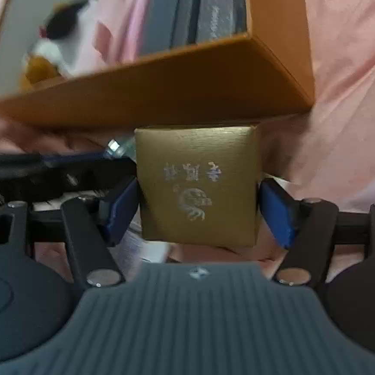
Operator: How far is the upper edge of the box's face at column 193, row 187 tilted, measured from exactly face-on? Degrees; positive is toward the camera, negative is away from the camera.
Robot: 11
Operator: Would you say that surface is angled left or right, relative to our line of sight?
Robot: left
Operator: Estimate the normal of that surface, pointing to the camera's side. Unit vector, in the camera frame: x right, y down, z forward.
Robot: (-0.33, 0.18, -0.93)
